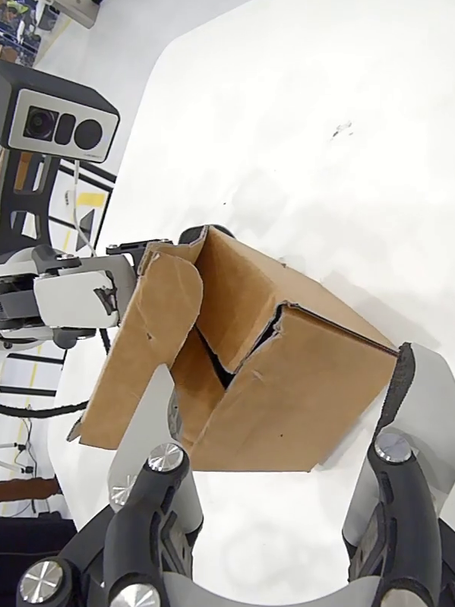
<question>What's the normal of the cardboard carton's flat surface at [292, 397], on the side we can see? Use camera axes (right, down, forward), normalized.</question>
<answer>(0.23, 0.48, -0.85)</answer>
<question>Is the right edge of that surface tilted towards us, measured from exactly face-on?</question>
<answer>no</answer>
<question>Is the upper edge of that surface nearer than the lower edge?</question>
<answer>yes</answer>
